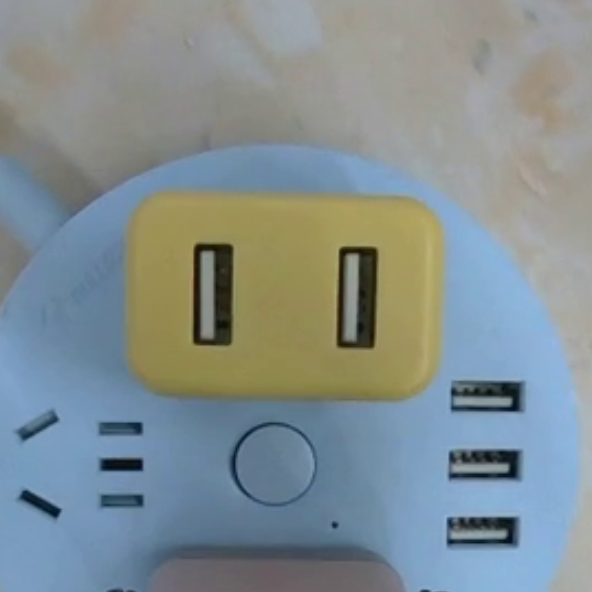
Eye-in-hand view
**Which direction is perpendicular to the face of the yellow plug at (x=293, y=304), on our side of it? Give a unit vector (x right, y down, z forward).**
[0.05, -0.02, -1.00]

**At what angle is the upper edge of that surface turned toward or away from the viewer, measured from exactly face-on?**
1° away

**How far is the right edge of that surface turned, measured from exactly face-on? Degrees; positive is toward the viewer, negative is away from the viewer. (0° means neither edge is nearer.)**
-3

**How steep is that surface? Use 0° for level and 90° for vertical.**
6°

